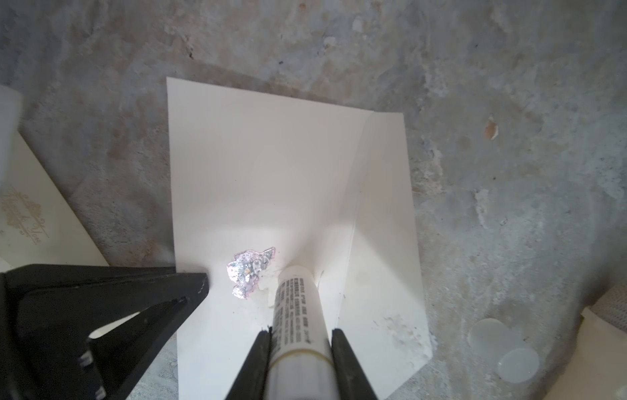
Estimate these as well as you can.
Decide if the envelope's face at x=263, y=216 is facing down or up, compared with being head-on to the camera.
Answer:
Down.
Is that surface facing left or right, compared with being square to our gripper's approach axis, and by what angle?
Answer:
Left by 2°.
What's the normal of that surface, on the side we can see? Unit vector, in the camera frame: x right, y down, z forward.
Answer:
[0.05, 0.16, -0.99]
